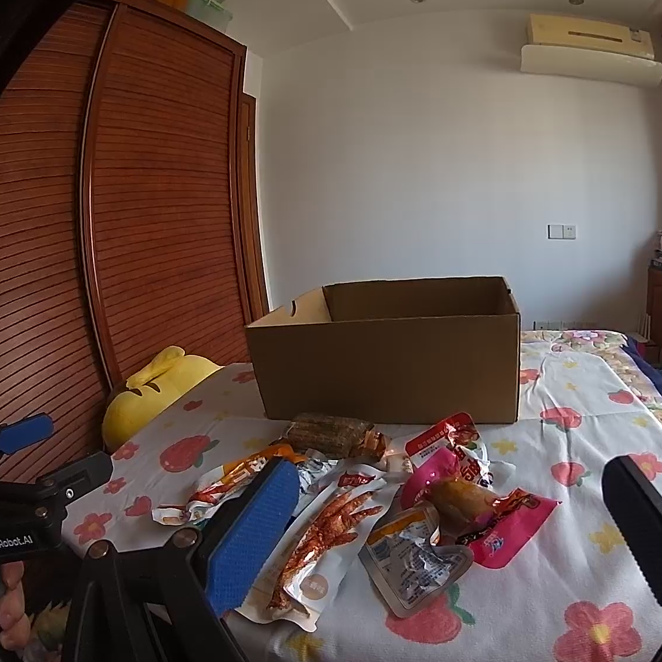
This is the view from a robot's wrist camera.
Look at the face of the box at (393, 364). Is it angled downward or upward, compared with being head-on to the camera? downward
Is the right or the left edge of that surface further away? the left edge
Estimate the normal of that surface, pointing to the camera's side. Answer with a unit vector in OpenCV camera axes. (-0.38, 0.34, -0.86)
